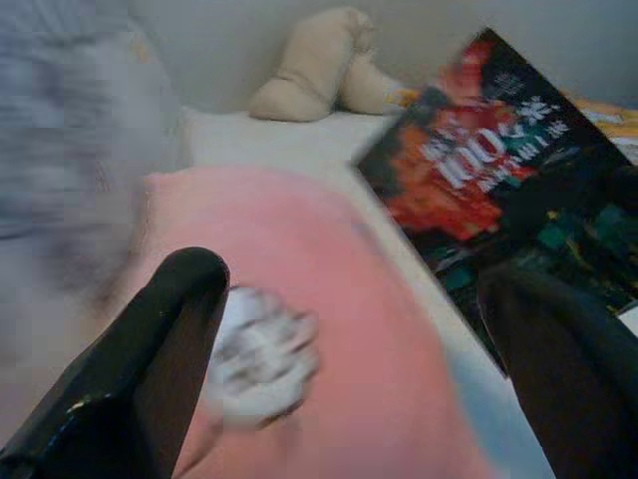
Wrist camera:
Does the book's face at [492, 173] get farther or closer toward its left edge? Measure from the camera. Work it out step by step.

Normal (right, down, forward): [-0.67, 0.12, -0.74]
Result: farther

